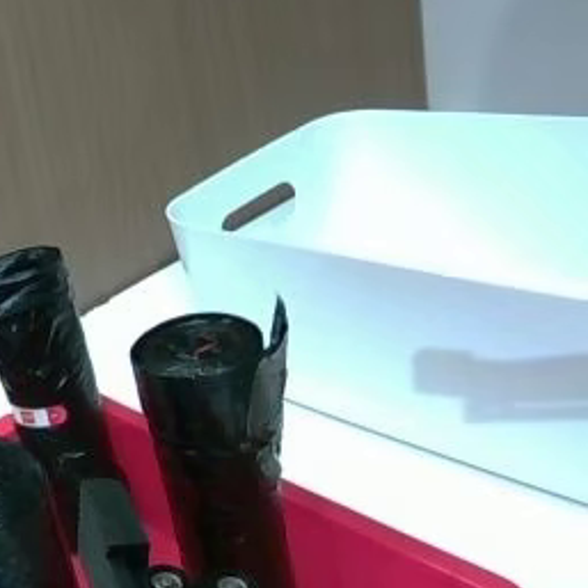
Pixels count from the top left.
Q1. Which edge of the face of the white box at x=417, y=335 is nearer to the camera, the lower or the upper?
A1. the upper edge

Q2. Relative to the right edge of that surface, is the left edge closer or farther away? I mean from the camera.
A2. farther away

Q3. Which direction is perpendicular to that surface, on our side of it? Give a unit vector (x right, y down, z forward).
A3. (-0.59, 0.53, -0.61)

